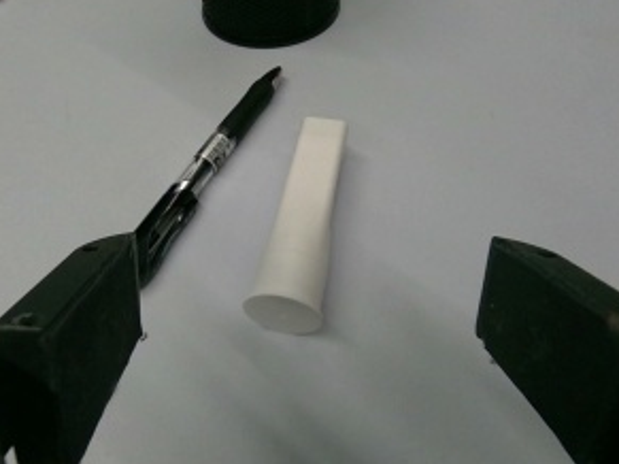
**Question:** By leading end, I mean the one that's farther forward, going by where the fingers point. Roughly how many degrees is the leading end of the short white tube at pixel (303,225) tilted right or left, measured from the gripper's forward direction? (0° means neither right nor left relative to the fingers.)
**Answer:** 15 deg right.

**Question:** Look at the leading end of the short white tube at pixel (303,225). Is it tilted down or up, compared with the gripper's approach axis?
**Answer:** Up.

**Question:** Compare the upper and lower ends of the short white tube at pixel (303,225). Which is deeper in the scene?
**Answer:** Upper.

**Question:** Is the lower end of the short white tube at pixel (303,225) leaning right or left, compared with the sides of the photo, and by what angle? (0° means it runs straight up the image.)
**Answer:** 12 deg left.

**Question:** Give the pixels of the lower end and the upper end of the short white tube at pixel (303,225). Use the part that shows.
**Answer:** (281,332) and (326,118)

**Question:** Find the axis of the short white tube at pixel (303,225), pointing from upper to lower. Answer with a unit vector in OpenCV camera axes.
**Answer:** [-0.16, 0.79, -0.59]

